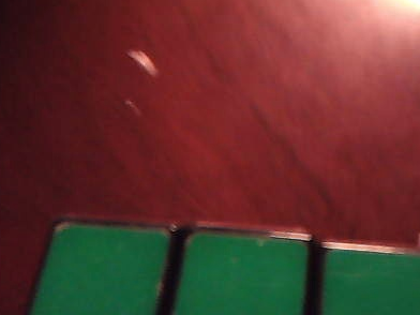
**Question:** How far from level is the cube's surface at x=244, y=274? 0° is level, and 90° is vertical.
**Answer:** 12 degrees

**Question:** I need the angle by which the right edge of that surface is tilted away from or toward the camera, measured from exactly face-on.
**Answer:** toward the camera by 3 degrees

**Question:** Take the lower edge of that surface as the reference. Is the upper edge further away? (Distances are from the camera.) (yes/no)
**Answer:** yes

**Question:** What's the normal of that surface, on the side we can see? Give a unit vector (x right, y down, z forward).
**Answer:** (-0.11, -0.36, -0.93)

